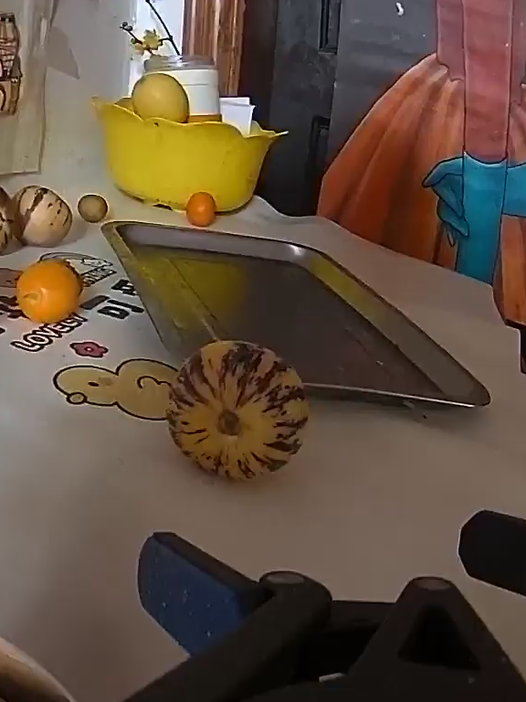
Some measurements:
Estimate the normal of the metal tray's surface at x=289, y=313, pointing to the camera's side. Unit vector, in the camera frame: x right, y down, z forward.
(0.24, -0.90, -0.35)
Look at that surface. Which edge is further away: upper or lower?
upper
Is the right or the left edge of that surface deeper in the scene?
right
